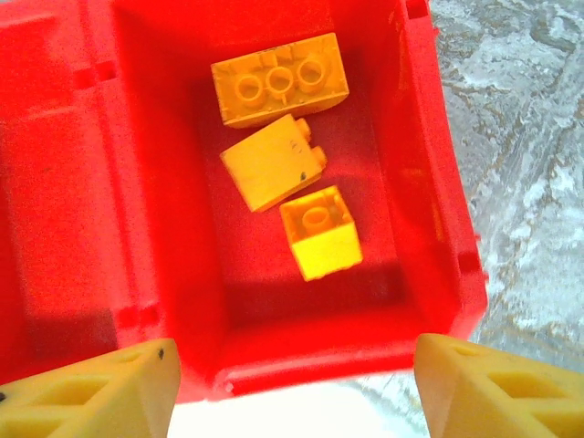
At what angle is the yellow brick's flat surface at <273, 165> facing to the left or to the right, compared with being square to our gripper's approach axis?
0°
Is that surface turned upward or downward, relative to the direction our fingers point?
up
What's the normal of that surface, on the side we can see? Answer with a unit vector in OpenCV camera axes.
x=0.00, y=0.02, z=-1.00
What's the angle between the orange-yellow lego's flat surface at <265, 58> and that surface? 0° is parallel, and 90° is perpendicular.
3°
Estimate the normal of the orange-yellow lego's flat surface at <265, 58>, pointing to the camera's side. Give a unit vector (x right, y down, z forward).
x=-0.05, y=0.04, z=-1.00
